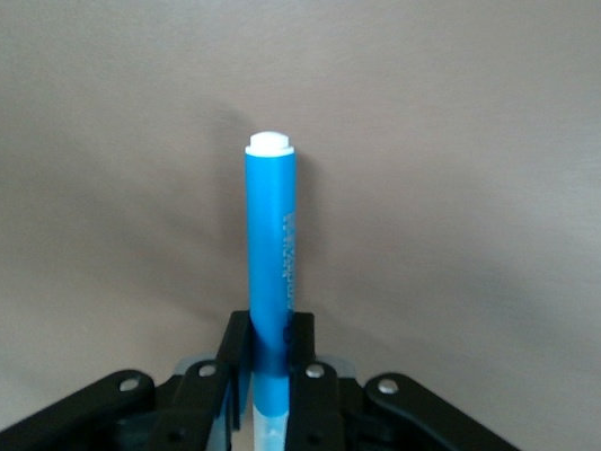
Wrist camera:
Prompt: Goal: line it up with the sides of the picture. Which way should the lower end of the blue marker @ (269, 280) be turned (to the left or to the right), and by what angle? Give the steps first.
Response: Ends: lower (270, 450); upper (269, 132)
Result: 0 degrees

